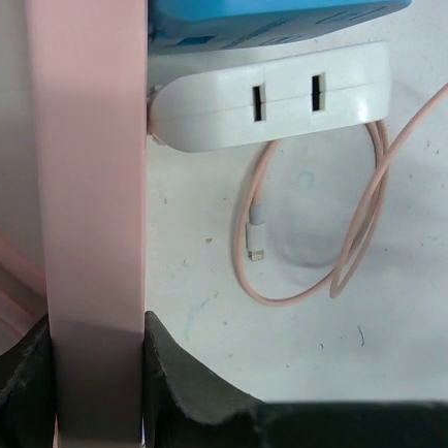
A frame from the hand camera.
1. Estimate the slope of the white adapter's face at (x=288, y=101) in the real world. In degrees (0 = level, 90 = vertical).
20 degrees
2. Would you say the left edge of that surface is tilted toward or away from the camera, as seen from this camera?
Toward
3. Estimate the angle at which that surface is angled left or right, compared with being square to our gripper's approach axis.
Right by 8 degrees
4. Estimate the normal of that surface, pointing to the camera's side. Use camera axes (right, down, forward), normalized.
[0.36, 0.28, -0.89]
